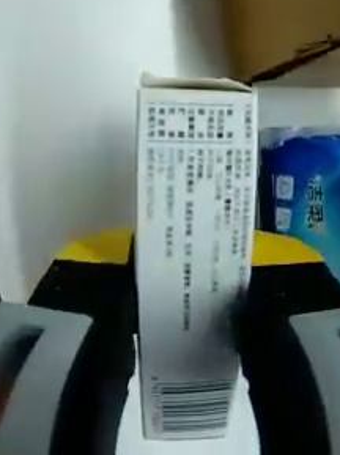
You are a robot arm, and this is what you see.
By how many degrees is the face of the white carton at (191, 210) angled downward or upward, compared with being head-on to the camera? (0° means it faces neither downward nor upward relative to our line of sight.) 16° downward
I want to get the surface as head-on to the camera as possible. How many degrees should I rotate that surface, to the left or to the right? turn it 7° to the left
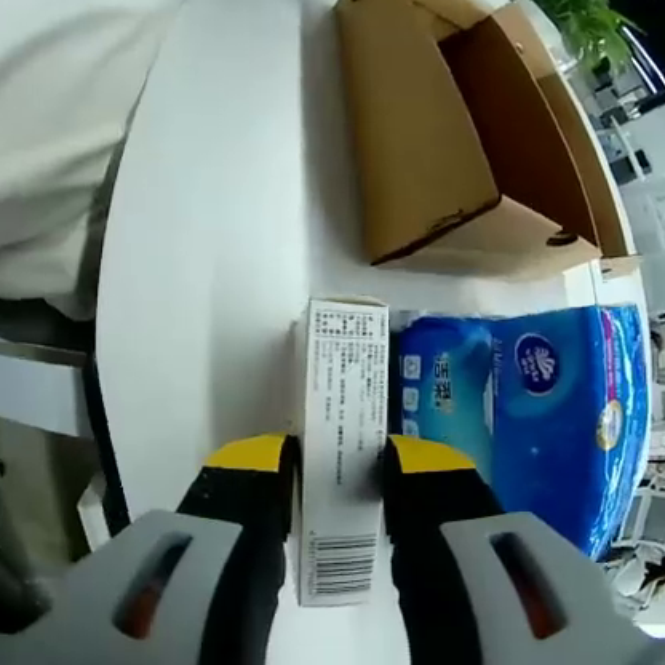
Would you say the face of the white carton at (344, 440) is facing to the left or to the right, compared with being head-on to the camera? to the right
